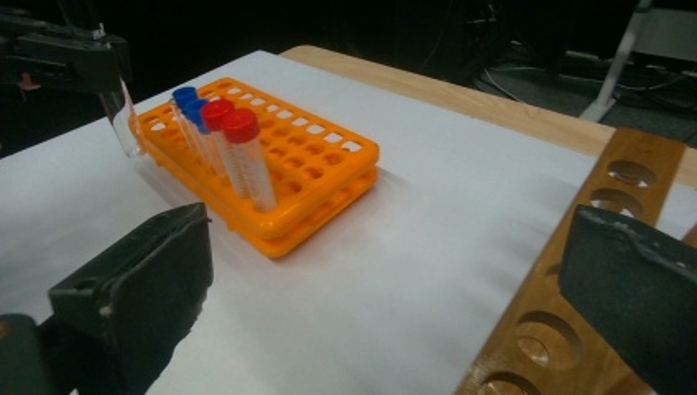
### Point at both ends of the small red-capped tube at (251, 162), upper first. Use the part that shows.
(234, 110) and (267, 211)

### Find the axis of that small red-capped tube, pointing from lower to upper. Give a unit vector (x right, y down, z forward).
x=-0.05, y=-0.67, z=-0.74

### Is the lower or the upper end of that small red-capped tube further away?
lower

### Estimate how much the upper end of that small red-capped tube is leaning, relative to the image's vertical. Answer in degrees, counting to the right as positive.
-18

